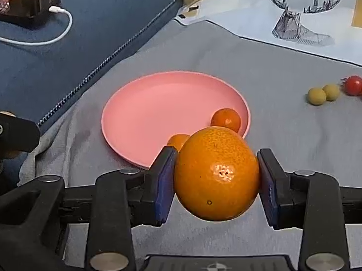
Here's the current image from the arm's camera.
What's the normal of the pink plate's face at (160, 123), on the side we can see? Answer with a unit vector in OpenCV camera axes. [-0.04, -0.69, -0.72]
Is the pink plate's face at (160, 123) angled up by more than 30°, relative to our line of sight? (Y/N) Y
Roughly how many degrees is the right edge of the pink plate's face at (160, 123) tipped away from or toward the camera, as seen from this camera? 6° toward
